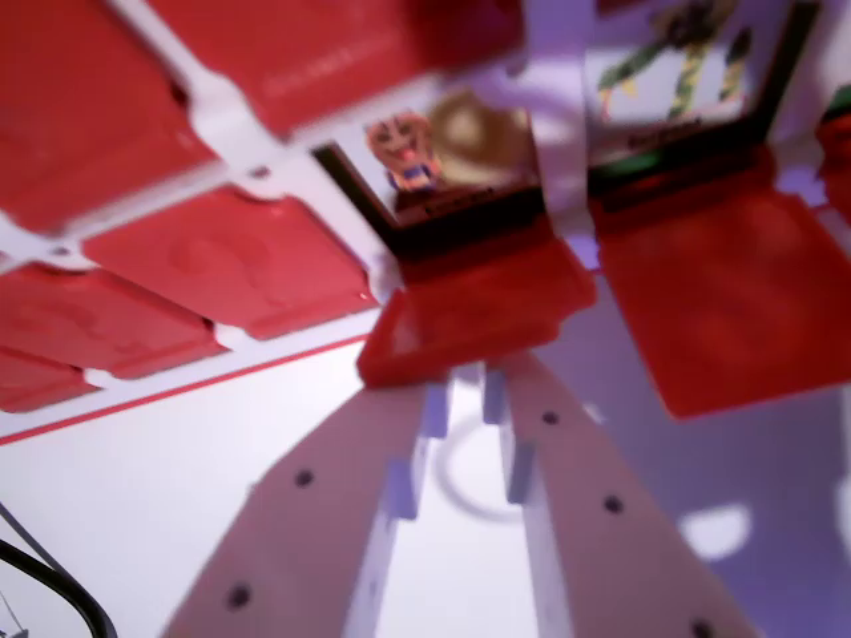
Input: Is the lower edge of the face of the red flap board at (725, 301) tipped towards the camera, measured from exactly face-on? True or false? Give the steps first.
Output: Normal (right, down, forward): [-0.35, -0.44, -0.83]
Result: True
